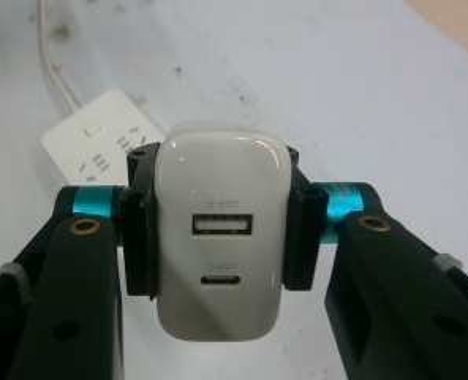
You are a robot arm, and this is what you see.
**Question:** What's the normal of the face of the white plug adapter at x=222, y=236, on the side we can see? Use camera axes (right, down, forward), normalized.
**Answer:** (0.12, 0.22, -0.97)

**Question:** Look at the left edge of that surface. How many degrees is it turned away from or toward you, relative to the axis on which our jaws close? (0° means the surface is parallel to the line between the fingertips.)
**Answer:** away from me by 2°

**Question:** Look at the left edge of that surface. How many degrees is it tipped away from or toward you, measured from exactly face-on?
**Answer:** toward me by 5°

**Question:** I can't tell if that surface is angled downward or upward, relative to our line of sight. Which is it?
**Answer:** downward

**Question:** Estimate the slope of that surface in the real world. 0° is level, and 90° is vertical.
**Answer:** 37°

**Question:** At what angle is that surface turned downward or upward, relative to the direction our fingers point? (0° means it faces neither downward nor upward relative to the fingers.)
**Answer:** upward by 5°

